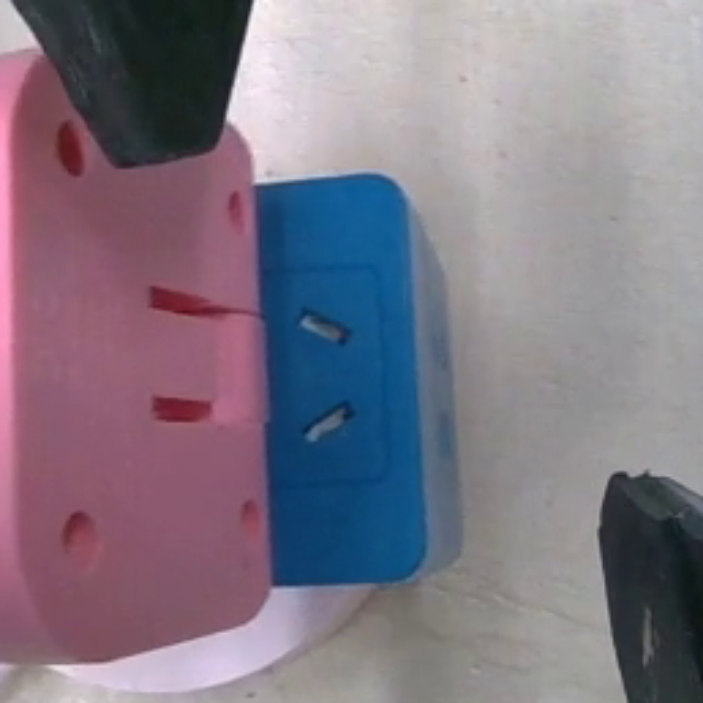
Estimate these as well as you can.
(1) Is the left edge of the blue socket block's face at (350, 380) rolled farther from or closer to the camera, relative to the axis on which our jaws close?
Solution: farther
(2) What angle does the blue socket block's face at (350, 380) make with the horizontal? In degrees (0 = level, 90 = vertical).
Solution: 3°
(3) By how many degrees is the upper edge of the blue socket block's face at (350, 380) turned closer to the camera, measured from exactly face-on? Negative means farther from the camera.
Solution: -6
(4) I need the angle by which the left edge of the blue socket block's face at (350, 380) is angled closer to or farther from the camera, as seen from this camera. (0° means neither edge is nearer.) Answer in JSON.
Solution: {"direction": "farther", "degrees": 7}
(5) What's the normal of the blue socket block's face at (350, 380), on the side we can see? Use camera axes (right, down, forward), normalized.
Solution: (-0.12, -0.13, -0.98)
